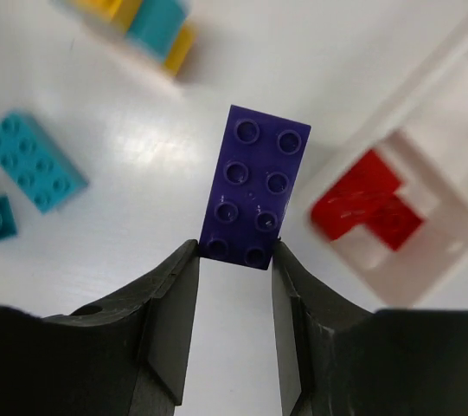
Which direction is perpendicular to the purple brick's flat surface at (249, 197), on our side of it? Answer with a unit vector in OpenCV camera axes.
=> (0.05, 0.29, -0.96)
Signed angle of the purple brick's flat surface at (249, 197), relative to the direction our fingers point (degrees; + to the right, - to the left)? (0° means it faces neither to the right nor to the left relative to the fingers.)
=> 6
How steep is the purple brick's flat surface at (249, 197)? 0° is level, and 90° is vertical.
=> 9°
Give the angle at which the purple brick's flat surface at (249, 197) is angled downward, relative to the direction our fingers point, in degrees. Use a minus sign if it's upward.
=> -33
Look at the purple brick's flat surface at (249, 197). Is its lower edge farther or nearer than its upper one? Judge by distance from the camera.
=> farther
